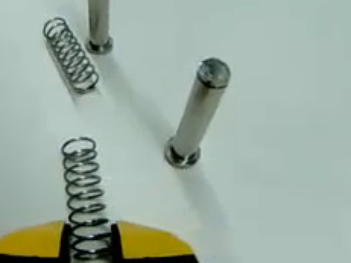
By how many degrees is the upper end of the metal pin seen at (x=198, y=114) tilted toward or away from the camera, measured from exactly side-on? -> 54° toward
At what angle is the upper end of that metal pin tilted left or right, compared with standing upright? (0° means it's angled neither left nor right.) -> 0°
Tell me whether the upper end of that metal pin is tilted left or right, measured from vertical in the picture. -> right
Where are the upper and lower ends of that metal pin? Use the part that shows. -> (x=219, y=60) and (x=175, y=167)
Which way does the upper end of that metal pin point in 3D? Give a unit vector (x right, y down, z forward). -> [0.19, -0.52, -0.83]
